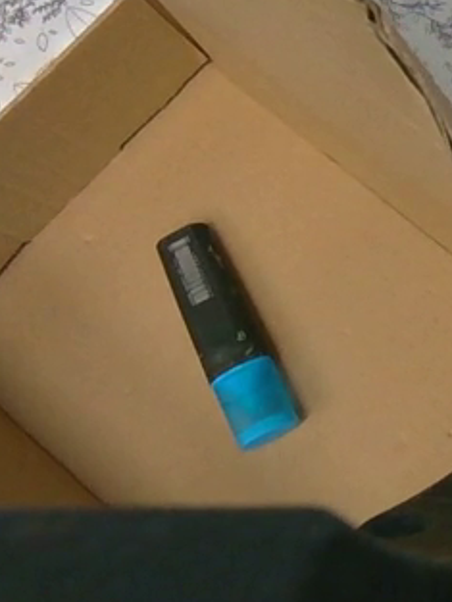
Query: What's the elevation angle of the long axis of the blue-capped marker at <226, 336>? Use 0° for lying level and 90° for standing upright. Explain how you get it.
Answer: Ends: lower <271, 440>; upper <180, 228>
Axis, upper to lower (right, down, forward): [0.33, 0.83, -0.45]
Up: [-0.45, -0.21, -0.87]
Result: 4 deg
